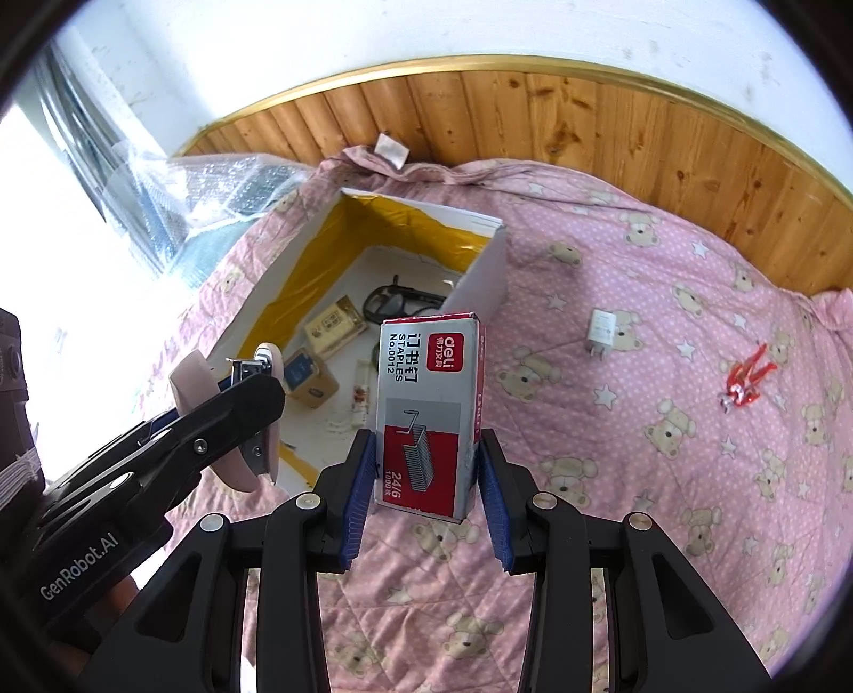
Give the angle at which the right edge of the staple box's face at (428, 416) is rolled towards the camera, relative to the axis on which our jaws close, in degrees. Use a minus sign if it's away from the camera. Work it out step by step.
Normal (right, down, forward): x=-0.43, y=-0.13, z=-0.89
Line between the fingertips: x=1.00, y=0.00, z=0.02
Result: 26
